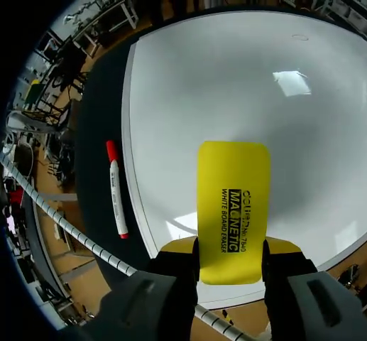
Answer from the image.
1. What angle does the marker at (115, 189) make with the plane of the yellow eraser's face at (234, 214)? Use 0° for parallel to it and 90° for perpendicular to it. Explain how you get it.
Ends: upper (114, 140); lower (124, 238)
Axis, lower to upper (right, down, forward): [-0.15, -0.97, 0.20]
Other normal: [-0.24, -0.08, -0.97]
Result: 5 degrees
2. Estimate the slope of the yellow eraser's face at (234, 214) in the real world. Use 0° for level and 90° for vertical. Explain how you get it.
Normal (right, down, forward): [-0.24, -0.08, -0.97]
Up: [-0.31, -0.11, -0.94]
Result: 5 degrees
